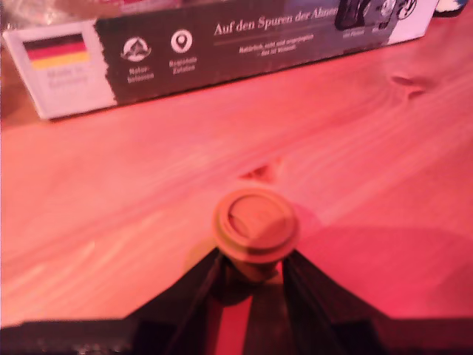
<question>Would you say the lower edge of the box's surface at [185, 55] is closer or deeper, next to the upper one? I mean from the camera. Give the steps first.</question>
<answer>Normal (right, down, forward): [0.45, 0.69, -0.56]
Result: Deeper</answer>
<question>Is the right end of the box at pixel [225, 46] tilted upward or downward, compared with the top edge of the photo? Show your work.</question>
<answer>Ends: right [436, 12]; left [19, 79]
Result: Upward</answer>
